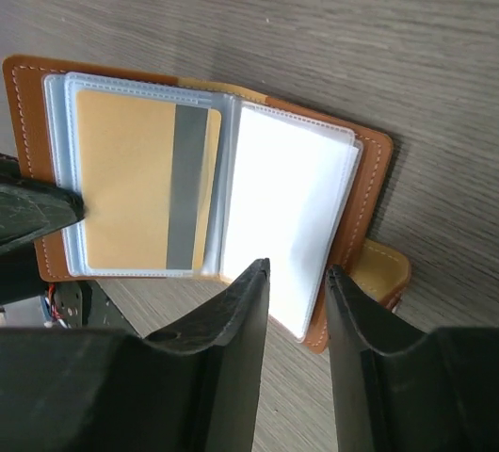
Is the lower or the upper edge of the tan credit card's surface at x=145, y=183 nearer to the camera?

Upper

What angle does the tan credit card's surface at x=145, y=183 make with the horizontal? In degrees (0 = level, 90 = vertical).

59°

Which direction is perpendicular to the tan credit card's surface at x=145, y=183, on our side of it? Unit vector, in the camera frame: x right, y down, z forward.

x=0.17, y=0.52, z=-0.84

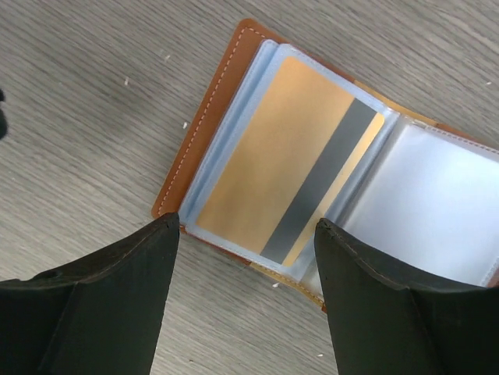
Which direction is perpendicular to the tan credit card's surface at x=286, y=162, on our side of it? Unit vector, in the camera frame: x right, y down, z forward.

x=-0.02, y=0.19, z=-0.98

